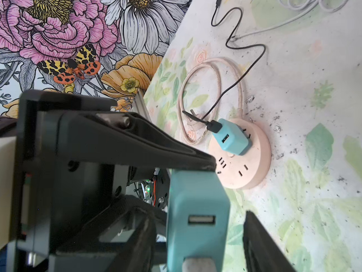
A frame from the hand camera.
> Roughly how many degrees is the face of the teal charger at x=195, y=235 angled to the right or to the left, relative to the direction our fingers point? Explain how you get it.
Normal (right, down, forward): (0.04, 0.19, -0.98)
Fingers: (0.07, -0.54, 0.84)
Result: 8 degrees right
